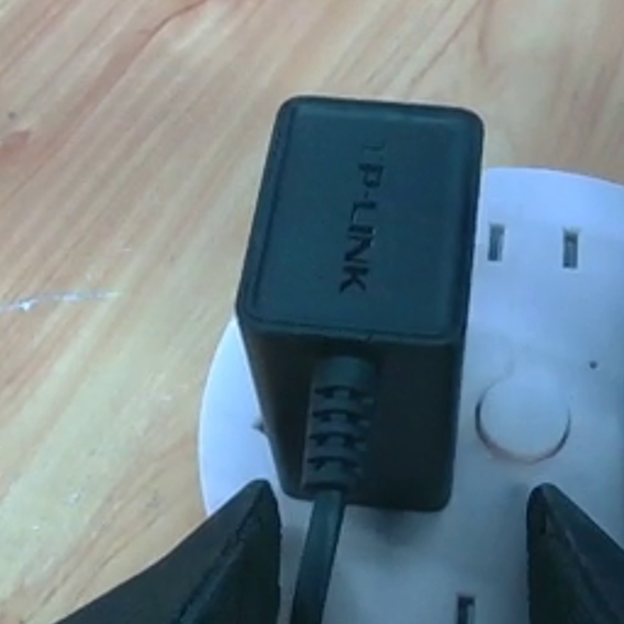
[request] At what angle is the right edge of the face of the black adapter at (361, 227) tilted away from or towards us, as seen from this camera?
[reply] 5 degrees towards us.
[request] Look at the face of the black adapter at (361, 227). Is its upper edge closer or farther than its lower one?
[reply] Farther.
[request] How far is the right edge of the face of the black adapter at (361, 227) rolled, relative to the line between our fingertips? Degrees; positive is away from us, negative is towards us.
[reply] -2
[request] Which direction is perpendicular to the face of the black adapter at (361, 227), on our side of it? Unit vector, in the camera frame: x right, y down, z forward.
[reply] x=-0.12, y=-0.46, z=-0.88
